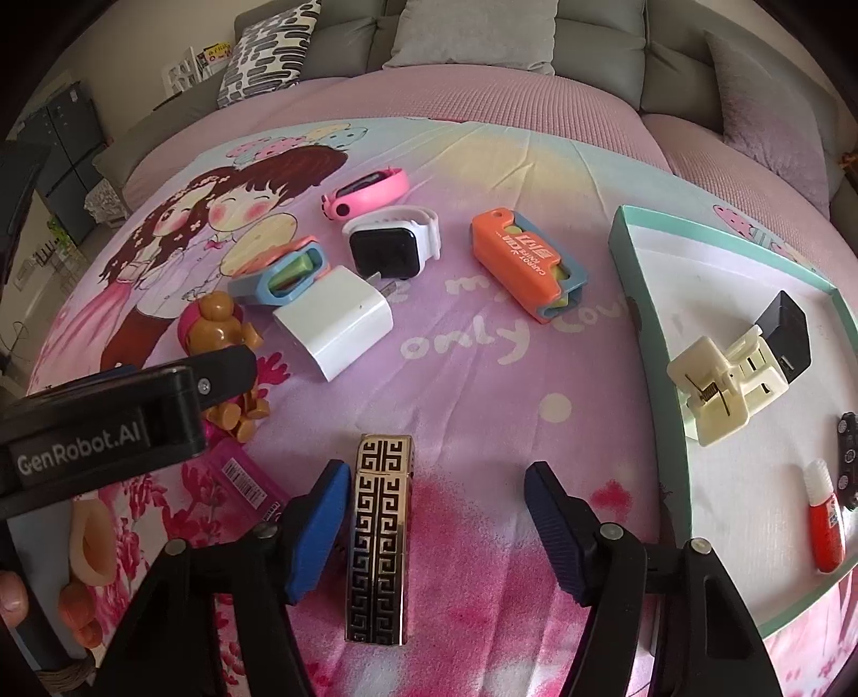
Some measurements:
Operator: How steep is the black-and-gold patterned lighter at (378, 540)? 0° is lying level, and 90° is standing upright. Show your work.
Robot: Ends: upper (385, 433); lower (375, 645)
Axis, lower to upper (right, down, forward): x=0.03, y=-0.82, z=0.57
Up: x=-0.10, y=-0.53, z=-0.84
Result: 3 degrees.
